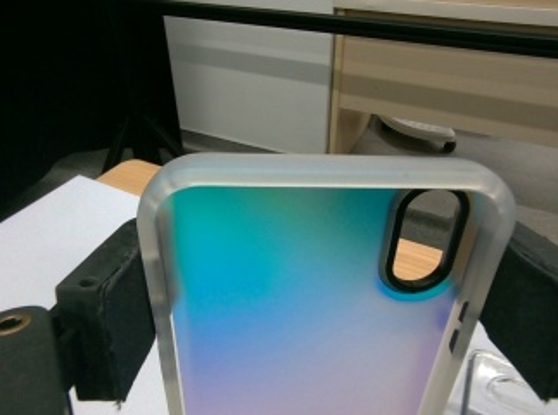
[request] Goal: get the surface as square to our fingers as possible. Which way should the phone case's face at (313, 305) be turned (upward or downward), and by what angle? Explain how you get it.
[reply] Normal (right, down, forward): (0.06, 0.44, -0.90)
Fingers: (0.00, -0.31, 0.95)
Result: Turn it upward by 8 degrees.
